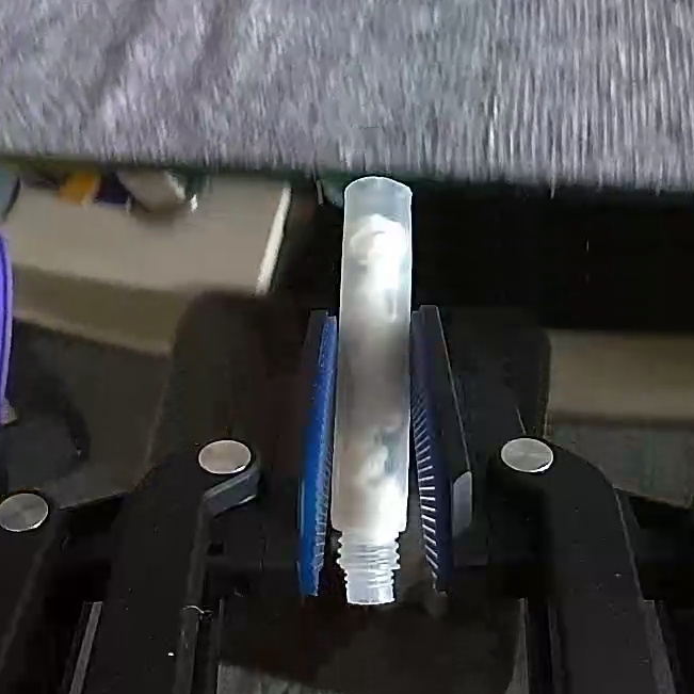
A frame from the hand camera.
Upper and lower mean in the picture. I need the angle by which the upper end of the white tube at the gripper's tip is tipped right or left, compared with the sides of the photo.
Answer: right by 3°
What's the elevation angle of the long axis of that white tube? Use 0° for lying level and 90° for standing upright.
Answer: 0°
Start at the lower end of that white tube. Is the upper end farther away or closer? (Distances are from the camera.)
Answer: farther away
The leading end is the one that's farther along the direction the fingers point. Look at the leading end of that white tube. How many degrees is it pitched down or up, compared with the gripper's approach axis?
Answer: up by 43°
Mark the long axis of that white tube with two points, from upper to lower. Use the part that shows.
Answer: (385, 178) and (362, 604)
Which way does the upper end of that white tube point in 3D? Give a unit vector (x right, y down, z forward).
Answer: x=0.07, y=-0.96, z=0.29
